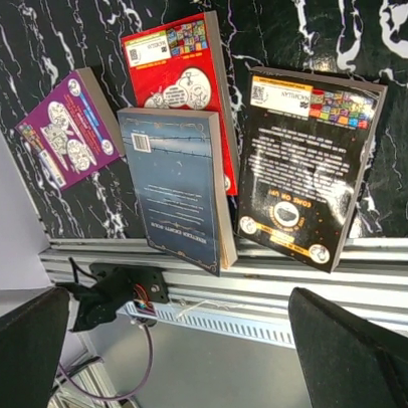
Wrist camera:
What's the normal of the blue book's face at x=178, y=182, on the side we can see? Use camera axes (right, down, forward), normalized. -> x=-0.58, y=0.43, z=-0.69
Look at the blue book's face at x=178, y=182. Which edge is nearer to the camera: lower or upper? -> the upper edge
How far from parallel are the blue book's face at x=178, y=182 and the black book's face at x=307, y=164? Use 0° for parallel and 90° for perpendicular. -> 3 deg
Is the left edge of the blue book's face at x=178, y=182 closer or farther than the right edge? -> farther
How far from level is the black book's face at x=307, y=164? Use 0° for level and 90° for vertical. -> 2 deg
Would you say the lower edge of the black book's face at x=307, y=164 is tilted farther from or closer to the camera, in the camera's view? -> farther from the camera
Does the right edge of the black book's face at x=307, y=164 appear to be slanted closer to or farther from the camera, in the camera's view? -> closer to the camera
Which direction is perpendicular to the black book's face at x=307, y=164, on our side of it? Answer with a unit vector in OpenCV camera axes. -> x=-0.60, y=0.38, z=-0.71
